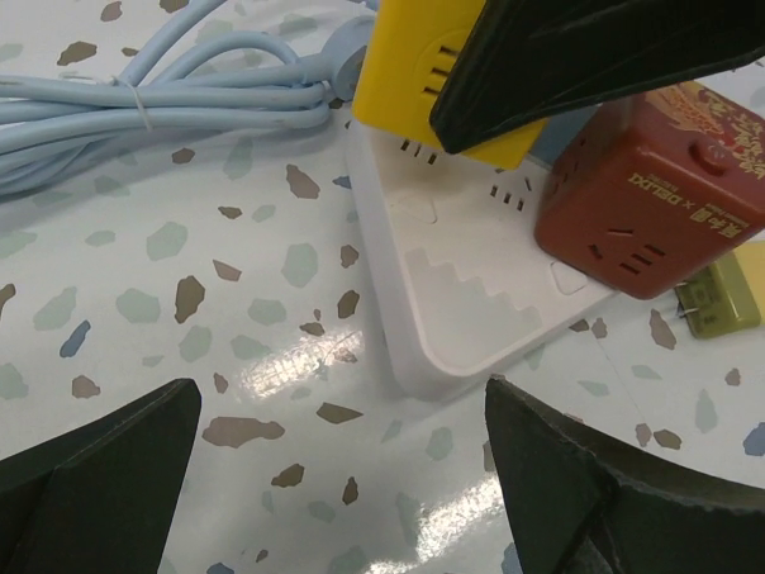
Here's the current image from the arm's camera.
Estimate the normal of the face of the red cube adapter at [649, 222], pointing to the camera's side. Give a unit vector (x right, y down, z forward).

x=-0.37, y=0.75, z=-0.55

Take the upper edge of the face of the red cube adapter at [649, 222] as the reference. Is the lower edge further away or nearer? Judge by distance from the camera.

Further away.

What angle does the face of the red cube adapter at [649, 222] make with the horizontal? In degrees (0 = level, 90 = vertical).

78°.

